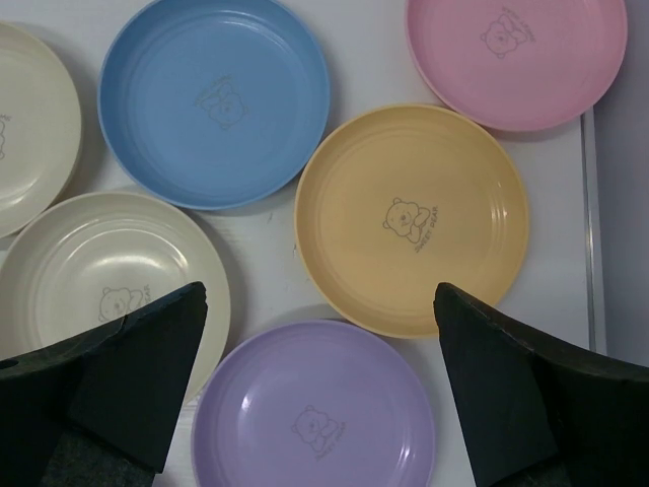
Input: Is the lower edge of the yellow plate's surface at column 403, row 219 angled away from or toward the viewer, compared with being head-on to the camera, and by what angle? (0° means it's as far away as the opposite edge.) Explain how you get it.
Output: Normal (right, down, forward): [0.00, -0.05, -1.00]
Result: 6 deg toward
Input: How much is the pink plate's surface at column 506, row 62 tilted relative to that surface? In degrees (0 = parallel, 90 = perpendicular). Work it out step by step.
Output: Normal (right, down, forward): [-0.02, -0.09, -1.00]
Other normal: [0.00, -0.05, -1.00]
Result: 3 deg
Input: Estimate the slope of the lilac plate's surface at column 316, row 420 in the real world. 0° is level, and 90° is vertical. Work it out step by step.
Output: Normal (right, down, forward): [-0.01, -0.04, -1.00]
Up: [0.00, -0.07, -1.00]
Result: 2 deg
